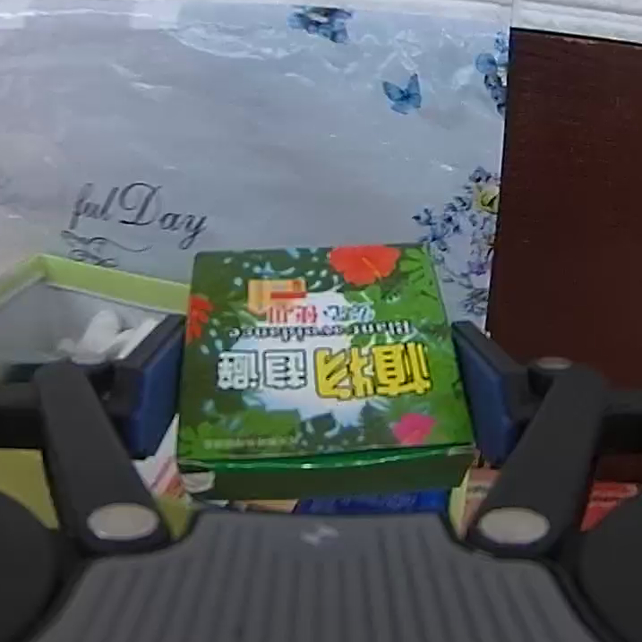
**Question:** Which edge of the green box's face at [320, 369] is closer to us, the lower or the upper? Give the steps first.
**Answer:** Normal (right, down, forward): (-0.01, -0.62, -0.78)
Result: lower

